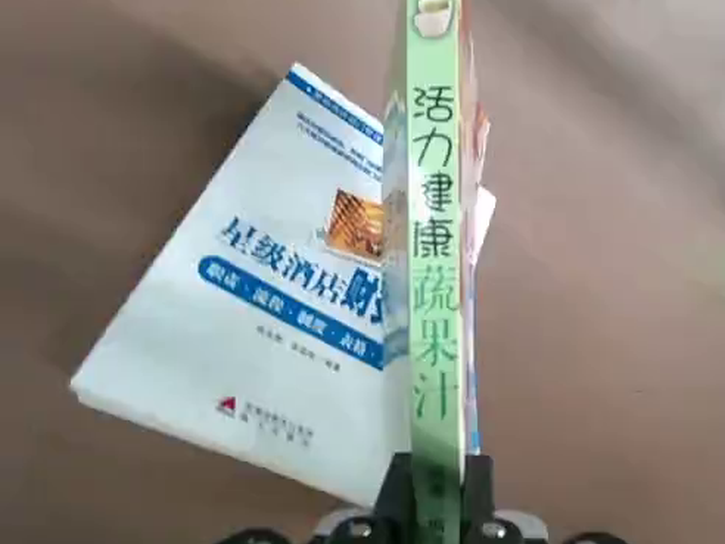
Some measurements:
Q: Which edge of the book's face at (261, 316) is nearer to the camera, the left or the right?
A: the left edge
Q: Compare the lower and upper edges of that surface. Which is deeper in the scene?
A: the upper edge
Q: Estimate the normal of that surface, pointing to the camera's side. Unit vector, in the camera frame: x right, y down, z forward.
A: (0.38, -0.40, -0.83)
